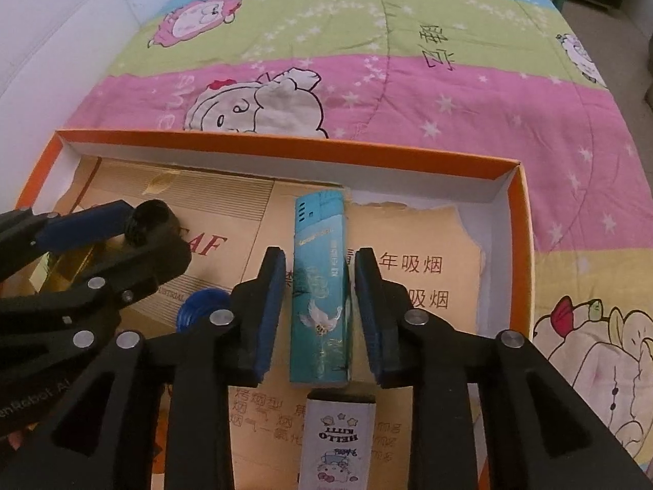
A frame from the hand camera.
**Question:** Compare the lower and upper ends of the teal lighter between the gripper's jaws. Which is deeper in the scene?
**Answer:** The upper end.

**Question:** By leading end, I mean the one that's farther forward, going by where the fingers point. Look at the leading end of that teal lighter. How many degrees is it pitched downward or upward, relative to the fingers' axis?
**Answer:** Upward by 41 degrees.

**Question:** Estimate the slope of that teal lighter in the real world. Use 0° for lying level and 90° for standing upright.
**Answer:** 1 degree.

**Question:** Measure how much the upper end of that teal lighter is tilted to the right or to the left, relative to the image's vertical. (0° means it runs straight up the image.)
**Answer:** To the right by 1 degree.

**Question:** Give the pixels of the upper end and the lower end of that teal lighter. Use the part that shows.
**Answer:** (x=321, y=189) and (x=319, y=385)

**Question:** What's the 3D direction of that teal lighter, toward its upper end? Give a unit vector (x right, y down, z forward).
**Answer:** (0.00, -0.93, 0.36)

